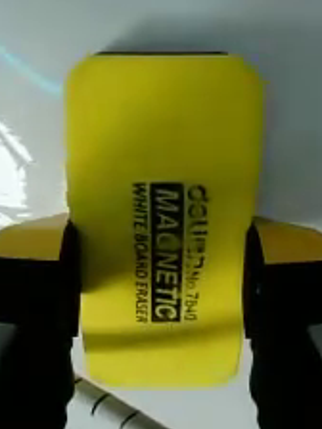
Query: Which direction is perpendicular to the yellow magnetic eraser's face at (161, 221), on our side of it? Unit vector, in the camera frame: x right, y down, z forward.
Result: x=0.01, y=0.39, z=-0.92
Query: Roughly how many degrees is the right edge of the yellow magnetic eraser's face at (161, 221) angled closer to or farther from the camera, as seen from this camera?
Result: farther by 1°
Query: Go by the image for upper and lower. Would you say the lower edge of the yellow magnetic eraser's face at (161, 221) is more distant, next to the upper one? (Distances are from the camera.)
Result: yes
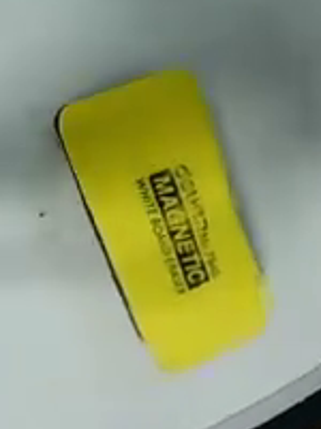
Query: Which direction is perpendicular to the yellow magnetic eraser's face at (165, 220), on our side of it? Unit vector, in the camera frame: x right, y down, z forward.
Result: x=0.27, y=0.20, z=-0.94
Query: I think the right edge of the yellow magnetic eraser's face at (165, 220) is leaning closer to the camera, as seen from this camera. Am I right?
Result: no
